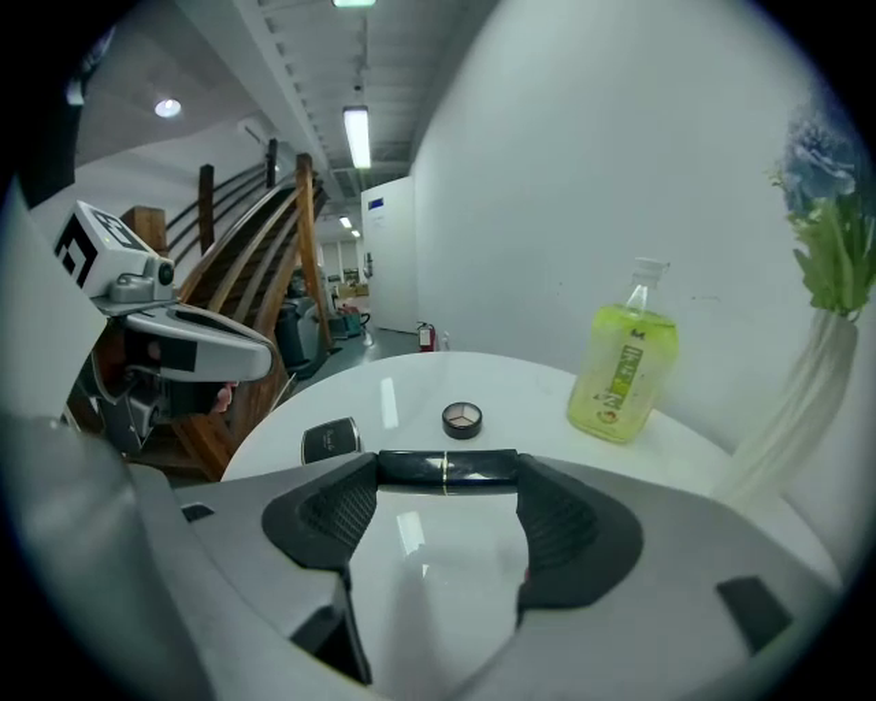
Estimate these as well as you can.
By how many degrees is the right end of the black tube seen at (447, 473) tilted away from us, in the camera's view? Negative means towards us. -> -3
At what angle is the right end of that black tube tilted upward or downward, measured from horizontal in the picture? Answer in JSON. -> {"direction": "down", "degrees": 1}
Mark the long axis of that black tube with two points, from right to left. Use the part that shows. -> (519, 471) and (376, 468)
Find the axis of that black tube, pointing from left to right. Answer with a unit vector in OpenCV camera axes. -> x=1.00, y=-0.01, z=-0.09
